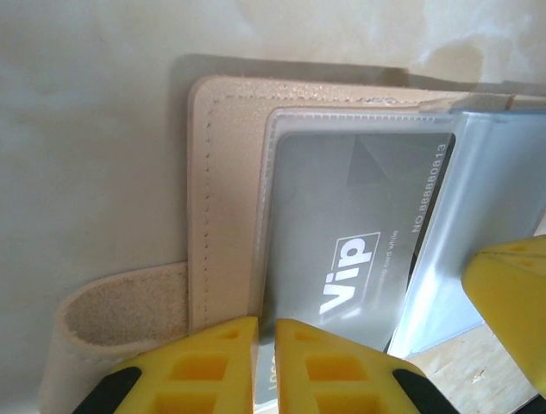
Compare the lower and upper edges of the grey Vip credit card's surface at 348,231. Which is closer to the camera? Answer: upper
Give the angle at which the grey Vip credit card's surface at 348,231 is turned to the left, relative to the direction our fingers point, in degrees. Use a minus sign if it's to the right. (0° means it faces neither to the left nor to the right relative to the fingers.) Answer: -25
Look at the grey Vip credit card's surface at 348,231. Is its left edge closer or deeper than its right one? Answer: closer
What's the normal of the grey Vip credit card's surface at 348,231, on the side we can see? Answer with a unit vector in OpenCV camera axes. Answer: [0.44, 0.37, -0.82]
